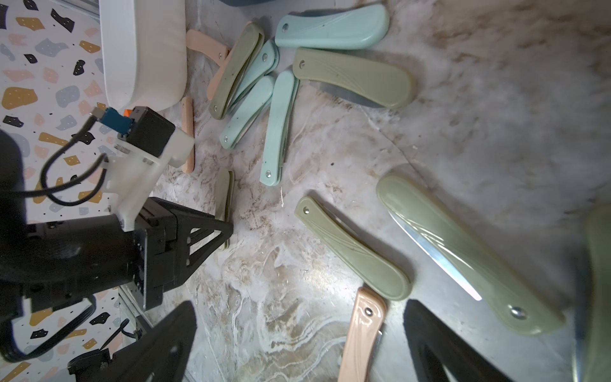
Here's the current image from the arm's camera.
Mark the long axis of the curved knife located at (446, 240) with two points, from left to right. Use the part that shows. (381, 178) and (547, 334)
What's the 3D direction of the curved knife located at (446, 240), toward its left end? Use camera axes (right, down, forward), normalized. x=-0.62, y=-0.69, z=0.38
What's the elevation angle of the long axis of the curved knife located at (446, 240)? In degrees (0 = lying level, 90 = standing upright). 1 degree
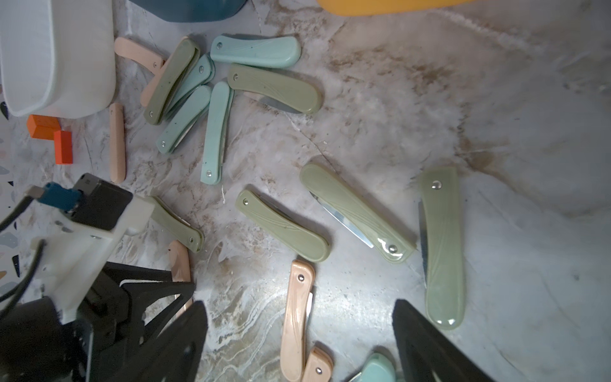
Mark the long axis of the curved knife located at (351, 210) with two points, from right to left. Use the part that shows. (406, 260) and (303, 166)
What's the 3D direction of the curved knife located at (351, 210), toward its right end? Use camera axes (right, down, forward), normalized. x=0.72, y=0.64, z=-0.27
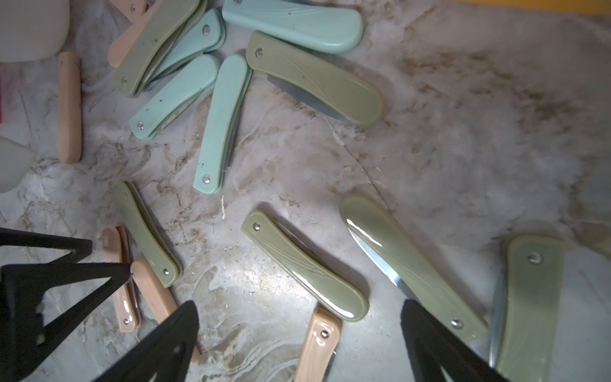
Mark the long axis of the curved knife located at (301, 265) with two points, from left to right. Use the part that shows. (246, 217) and (363, 319)
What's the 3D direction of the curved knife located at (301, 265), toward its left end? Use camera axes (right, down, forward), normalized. x=-0.80, y=-0.56, z=0.21
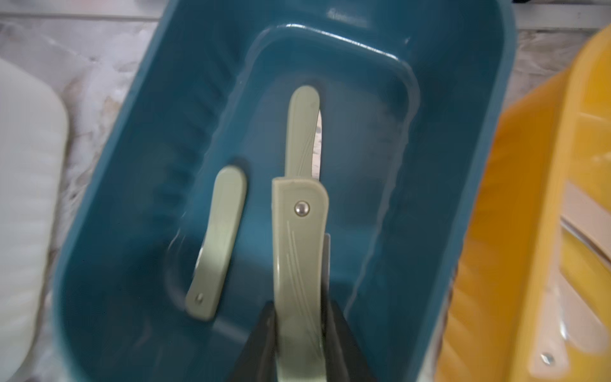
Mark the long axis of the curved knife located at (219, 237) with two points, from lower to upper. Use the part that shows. (199, 320) and (236, 167)
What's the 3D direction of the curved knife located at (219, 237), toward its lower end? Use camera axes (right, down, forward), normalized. x=-0.23, y=0.97, z=-0.07
